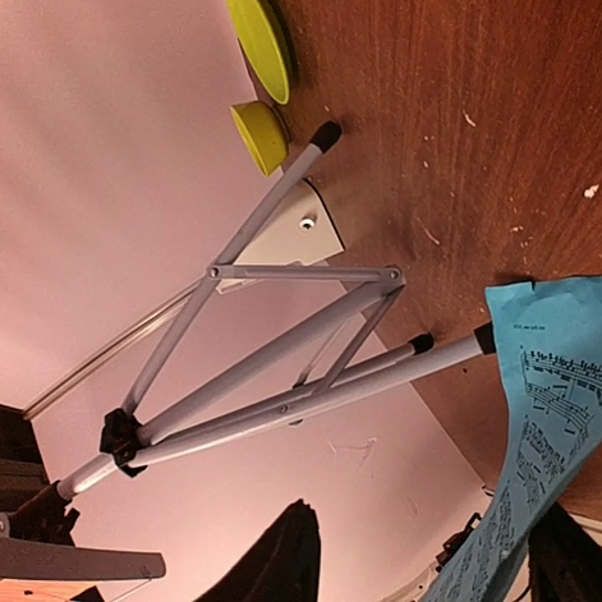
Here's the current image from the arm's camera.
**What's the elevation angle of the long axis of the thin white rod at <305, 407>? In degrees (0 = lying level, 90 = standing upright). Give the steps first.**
Ends: right <479, 344>; left <128, 462>
Axis, left to right (right, down, forward): [0.88, -0.36, -0.32]
Up: [-0.85, 0.53, -0.01]
Result: 69 deg.

